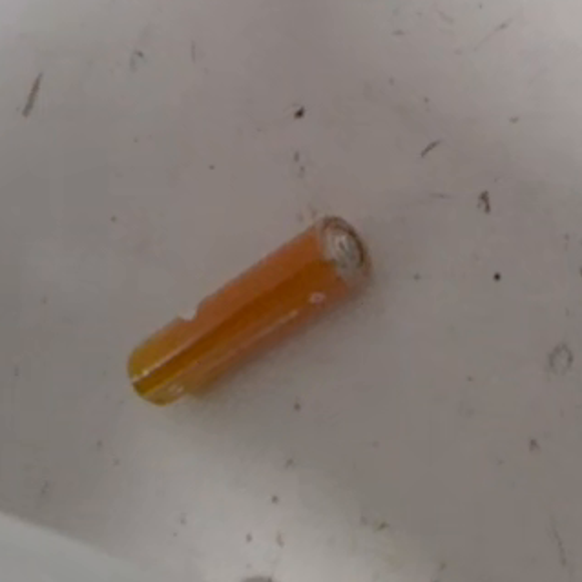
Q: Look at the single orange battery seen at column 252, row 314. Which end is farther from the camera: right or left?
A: left
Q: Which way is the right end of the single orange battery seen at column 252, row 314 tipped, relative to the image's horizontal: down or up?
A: up
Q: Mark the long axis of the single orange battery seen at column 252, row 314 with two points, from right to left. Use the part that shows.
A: column 362, row 240 and column 135, row 393
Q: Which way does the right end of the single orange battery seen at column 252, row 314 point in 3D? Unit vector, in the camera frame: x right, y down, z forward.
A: x=0.68, y=-0.44, z=-0.59
